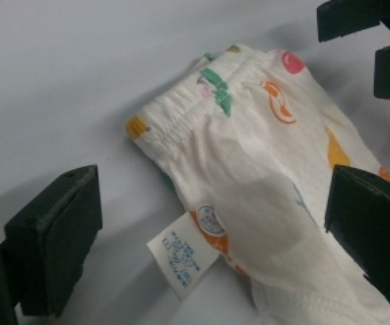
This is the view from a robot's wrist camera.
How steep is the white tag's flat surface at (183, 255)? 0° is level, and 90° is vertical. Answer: 3 deg
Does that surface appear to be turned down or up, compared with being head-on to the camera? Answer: up
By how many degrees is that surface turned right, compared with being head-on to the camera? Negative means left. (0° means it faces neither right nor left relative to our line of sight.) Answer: 21
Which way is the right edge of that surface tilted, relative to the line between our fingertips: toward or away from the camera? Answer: away
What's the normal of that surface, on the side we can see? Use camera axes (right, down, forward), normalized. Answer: [0.39, -0.42, -0.82]
